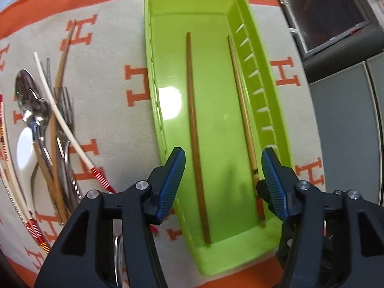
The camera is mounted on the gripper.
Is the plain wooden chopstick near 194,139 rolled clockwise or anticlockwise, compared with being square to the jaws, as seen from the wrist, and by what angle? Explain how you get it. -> Ends: upper 188,32; lower 208,244
Axis, lower to upper (right, down, forward): [-0.09, -1.00, -0.02]
Fingers: [0.16, -0.48, 0.87]
Result: anticlockwise by 7°
